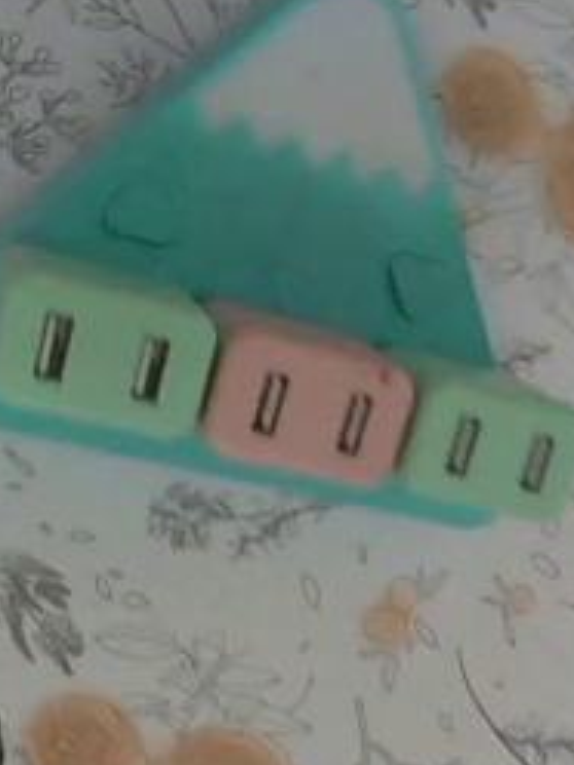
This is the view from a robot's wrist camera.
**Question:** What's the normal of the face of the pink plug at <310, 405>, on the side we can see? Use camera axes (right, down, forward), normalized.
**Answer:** (0.26, 0.21, -0.94)

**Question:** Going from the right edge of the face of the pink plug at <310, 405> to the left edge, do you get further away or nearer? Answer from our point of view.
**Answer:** nearer

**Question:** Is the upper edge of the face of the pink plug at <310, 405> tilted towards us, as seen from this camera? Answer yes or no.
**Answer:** yes

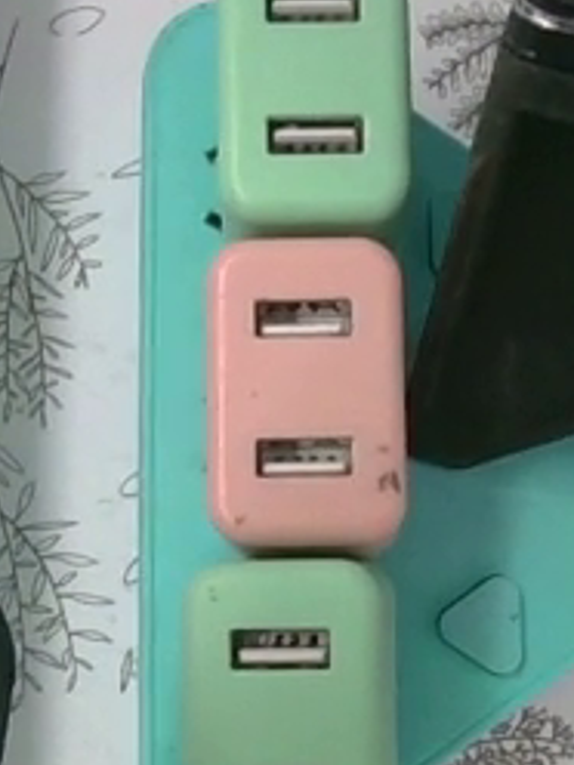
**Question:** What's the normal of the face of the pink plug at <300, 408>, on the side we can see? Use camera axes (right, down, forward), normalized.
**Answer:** (-0.07, -0.10, -0.99)

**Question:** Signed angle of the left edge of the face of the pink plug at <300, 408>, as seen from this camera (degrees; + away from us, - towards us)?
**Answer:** 3

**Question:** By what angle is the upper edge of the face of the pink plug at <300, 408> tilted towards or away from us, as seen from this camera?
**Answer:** away from us by 5°

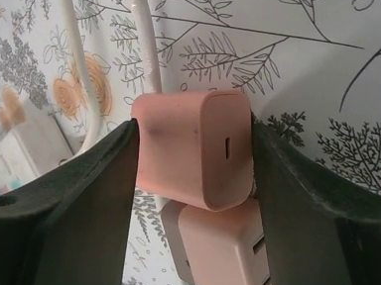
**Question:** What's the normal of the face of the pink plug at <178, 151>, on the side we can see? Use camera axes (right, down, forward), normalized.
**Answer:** (-0.72, 0.21, -0.66)

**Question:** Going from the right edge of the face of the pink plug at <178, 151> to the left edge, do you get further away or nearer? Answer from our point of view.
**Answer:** further away

